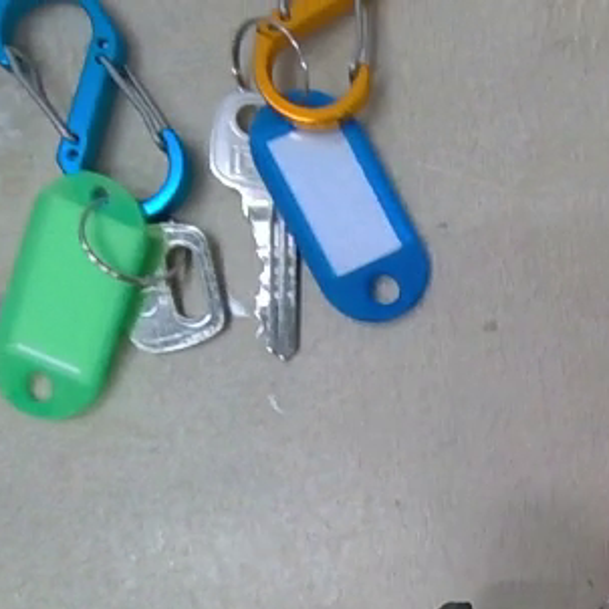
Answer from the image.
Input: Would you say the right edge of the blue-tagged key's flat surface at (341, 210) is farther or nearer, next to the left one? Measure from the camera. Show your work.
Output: Normal (right, down, forward): (-0.22, -0.21, -0.95)
Result: nearer
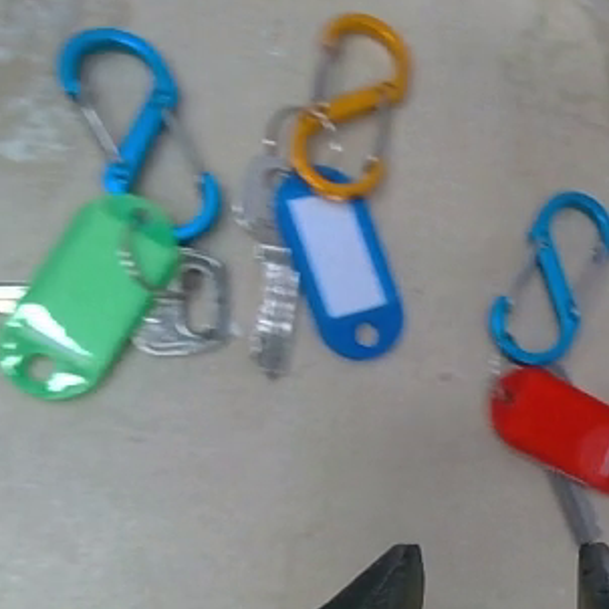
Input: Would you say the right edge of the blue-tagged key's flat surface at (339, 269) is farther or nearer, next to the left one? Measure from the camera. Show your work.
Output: Normal (right, down, forward): (0.13, -0.24, -0.96)
Result: farther
